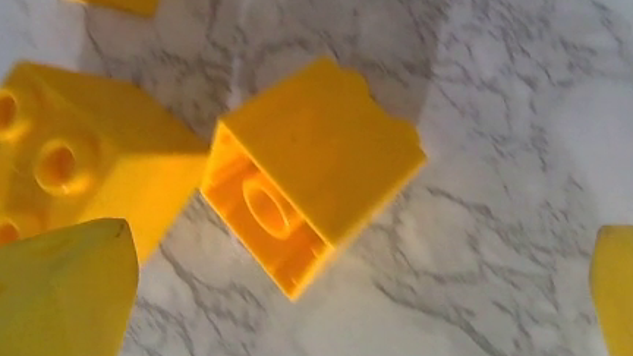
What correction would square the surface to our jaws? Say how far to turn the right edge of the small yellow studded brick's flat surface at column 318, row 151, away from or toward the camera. turn it 18 deg toward the camera
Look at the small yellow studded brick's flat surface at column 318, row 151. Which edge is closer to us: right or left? left
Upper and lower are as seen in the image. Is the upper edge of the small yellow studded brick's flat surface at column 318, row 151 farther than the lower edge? yes
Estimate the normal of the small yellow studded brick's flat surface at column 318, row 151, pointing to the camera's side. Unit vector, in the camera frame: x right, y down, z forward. [0.24, -0.45, -0.86]
